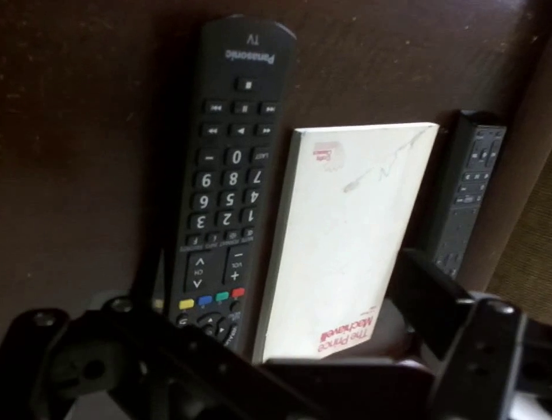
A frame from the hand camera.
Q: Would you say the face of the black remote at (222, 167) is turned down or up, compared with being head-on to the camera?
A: Down.
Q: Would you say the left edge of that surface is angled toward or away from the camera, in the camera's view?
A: Toward.
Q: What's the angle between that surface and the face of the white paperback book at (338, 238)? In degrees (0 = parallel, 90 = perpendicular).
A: 0 degrees.
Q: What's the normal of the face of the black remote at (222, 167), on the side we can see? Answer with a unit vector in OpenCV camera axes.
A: [0.61, 0.39, -0.69]
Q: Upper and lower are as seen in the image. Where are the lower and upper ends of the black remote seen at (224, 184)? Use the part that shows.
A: (202, 344) and (248, 16)
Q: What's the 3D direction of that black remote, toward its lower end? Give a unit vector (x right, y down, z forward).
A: [-0.18, 0.91, 0.37]
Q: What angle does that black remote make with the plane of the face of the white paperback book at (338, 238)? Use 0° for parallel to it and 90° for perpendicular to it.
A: 0 degrees.
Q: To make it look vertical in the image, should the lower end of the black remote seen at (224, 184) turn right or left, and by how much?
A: Turn it right by 8 degrees.
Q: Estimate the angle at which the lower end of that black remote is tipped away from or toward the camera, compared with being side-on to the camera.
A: Away by 22 degrees.
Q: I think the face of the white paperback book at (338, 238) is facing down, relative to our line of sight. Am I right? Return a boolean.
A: True
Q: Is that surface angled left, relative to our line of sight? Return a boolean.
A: False
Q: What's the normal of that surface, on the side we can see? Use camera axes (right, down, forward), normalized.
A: [0.61, 0.39, -0.69]
